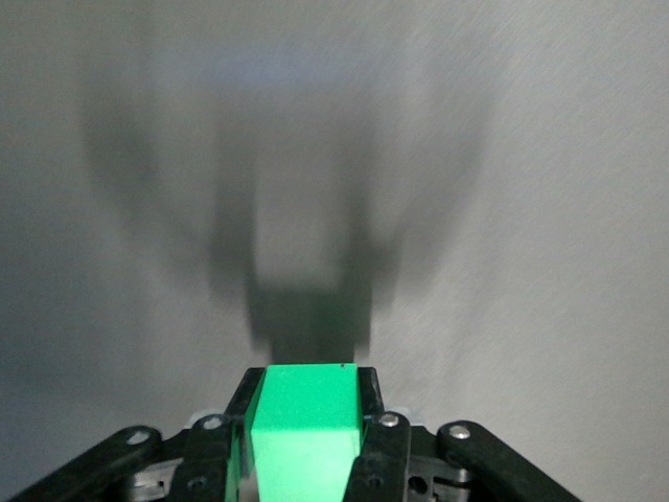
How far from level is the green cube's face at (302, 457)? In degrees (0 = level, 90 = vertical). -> 6 degrees.
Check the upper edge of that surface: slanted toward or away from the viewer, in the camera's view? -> Toward.
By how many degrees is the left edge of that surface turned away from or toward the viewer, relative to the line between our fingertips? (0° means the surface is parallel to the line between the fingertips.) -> Toward by 1 degree.
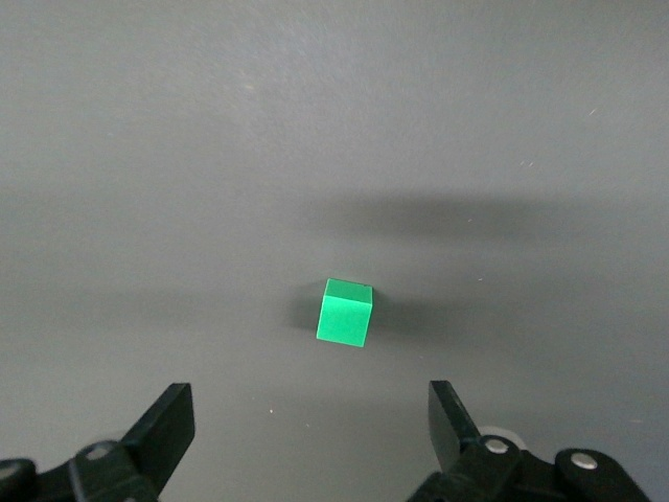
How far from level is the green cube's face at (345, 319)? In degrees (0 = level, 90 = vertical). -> 2 degrees.
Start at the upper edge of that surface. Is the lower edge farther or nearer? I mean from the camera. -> Farther.
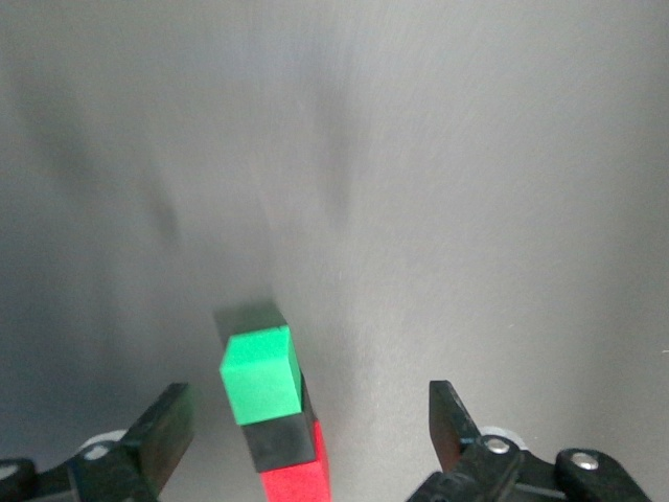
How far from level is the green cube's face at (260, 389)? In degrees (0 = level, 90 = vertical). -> 3 degrees.
